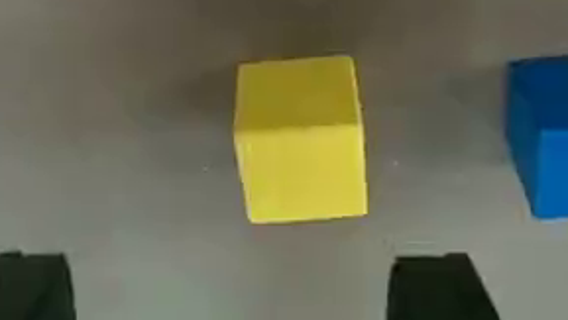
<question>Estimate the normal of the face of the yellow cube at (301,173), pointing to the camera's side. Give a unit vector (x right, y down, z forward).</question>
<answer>[-0.01, 0.67, -0.74]</answer>
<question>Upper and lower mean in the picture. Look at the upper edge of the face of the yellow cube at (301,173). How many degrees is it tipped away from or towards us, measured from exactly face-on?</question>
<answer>towards us by 43 deg</answer>
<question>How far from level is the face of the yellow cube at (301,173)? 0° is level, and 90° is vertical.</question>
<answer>1 deg</answer>
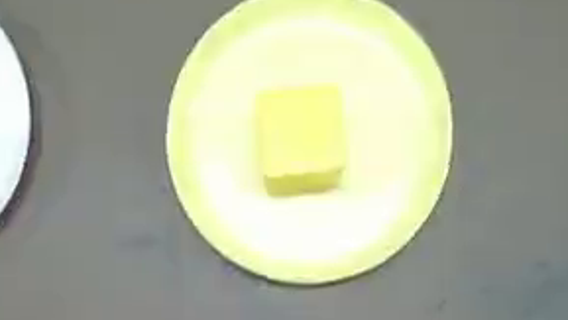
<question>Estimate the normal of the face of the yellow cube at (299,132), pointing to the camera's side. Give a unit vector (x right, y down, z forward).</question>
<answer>[-0.01, -0.19, -0.98]</answer>
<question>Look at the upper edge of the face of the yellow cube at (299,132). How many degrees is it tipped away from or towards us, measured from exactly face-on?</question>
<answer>away from us by 13 deg</answer>
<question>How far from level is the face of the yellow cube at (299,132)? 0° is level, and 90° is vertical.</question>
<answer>3 deg</answer>
